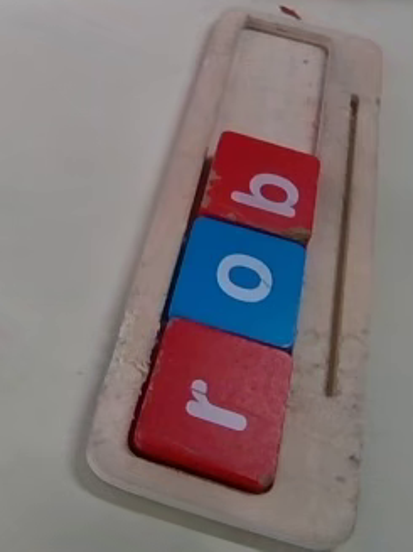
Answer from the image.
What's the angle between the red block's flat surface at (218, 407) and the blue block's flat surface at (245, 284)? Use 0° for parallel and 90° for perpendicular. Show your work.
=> Normal (right, down, forward): (0.16, -0.42, -0.89)
Other normal: (0.16, -0.51, -0.84)
Result: 6°.
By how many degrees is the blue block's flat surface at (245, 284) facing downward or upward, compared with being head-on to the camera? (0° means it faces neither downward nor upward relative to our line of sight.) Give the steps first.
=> Normal (right, down, forward): (0.16, -0.51, -0.84)
Result: 31° up.
